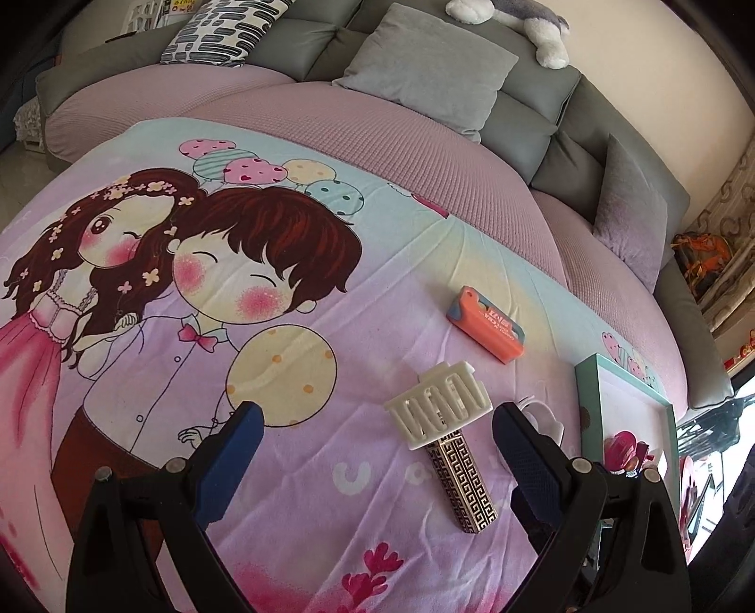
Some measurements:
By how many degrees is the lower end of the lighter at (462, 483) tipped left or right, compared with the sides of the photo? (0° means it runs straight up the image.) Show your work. Ends: lower (483, 530); upper (441, 436)
Result: 24° right.
